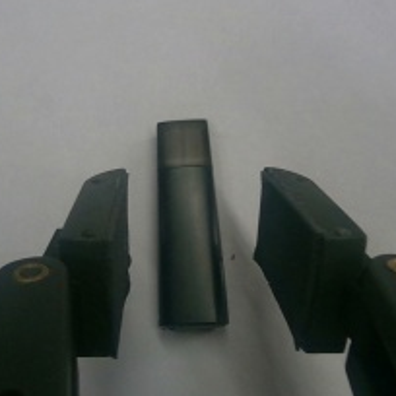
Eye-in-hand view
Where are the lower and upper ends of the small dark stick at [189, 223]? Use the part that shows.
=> [195, 328] and [184, 120]
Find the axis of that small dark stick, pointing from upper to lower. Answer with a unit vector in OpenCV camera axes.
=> x=0.06, y=0.94, z=-0.32
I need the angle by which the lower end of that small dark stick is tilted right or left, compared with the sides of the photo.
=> 3 degrees right
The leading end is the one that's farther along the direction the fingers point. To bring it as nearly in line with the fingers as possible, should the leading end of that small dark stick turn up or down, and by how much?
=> turn it 55 degrees down
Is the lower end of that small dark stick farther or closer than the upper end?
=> closer
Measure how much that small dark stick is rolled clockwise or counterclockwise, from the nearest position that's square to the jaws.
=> 3 degrees counterclockwise
